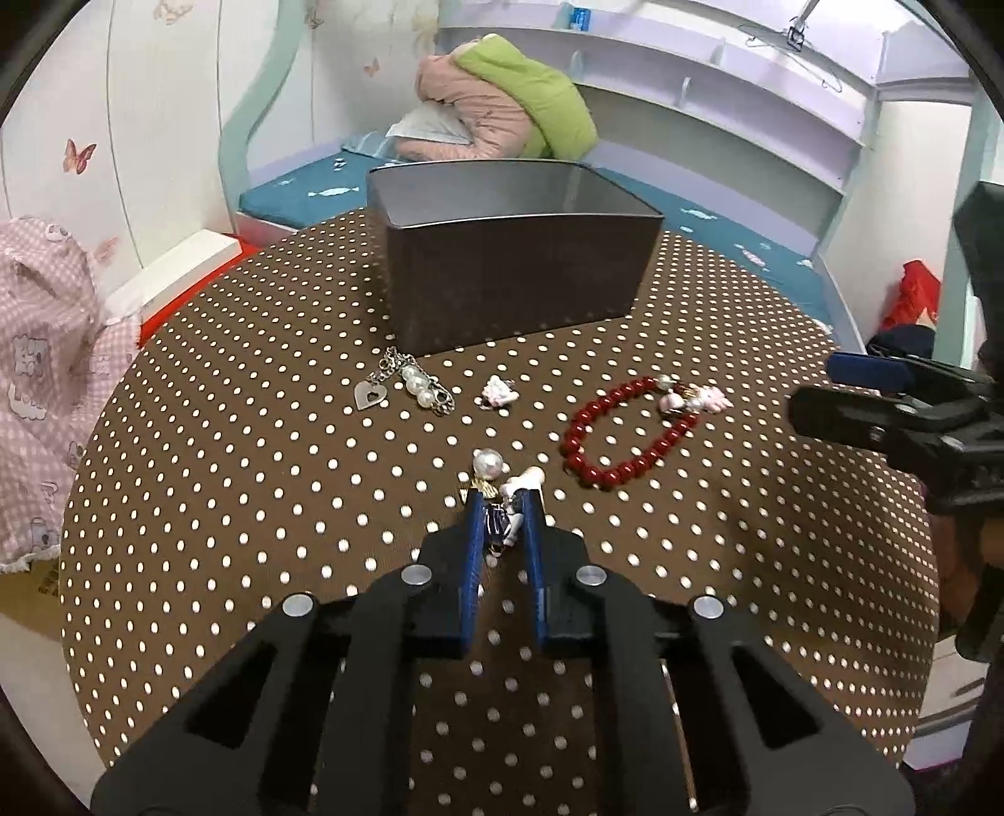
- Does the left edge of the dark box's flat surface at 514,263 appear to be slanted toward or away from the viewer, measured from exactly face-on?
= Toward the viewer.
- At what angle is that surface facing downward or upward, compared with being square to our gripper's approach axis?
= Downward by 38°.
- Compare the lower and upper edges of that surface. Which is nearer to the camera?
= The upper edge.
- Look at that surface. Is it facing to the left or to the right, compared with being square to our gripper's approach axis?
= To the right.
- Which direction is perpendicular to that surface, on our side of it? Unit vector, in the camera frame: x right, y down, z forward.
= (0.39, 0.74, -0.54)
